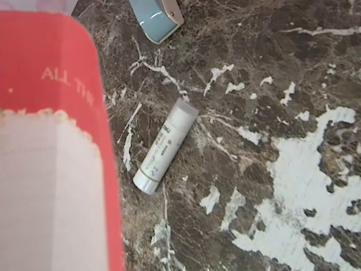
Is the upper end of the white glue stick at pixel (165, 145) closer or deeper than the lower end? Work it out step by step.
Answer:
Ends: upper (189, 103); lower (140, 190)
Axis, lower to upper (right, down, forward): x=0.52, y=-0.84, z=-0.18
Result: closer
